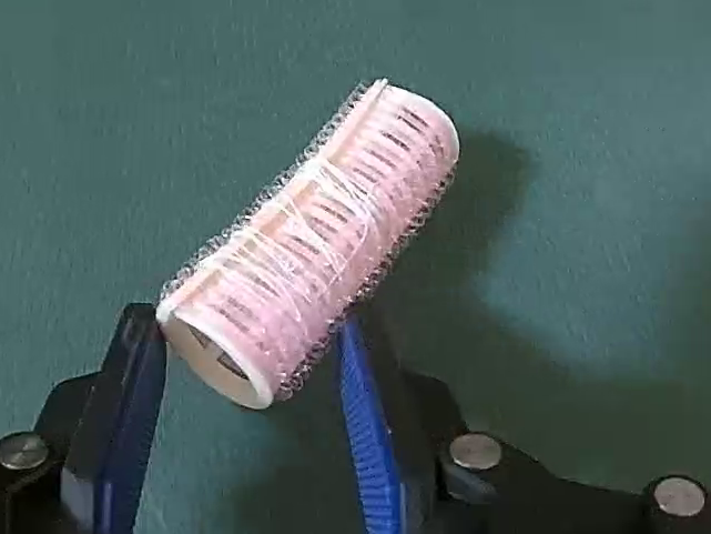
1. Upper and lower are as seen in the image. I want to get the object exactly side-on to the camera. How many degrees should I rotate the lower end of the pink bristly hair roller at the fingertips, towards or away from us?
turn it 36° away from us
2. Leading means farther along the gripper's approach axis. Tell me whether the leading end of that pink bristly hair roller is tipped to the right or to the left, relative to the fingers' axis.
right
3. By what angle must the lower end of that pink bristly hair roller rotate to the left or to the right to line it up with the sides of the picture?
turn it 39° right
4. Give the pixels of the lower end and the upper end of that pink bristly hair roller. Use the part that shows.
(203, 380) and (429, 100)
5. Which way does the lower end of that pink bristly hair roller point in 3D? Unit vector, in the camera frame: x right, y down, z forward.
x=-0.49, y=0.67, z=-0.56
